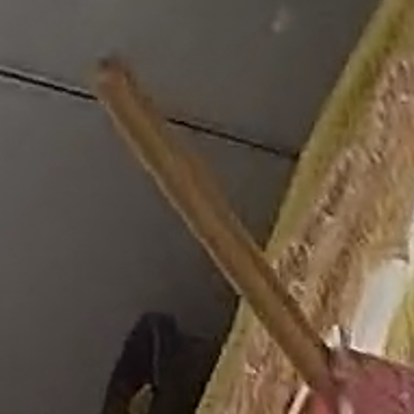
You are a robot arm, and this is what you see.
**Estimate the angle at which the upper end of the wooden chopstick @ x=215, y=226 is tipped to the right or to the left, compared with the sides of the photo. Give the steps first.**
Ends: upper x=99, y=64; lower x=334, y=388
Result: To the left by 36 deg.

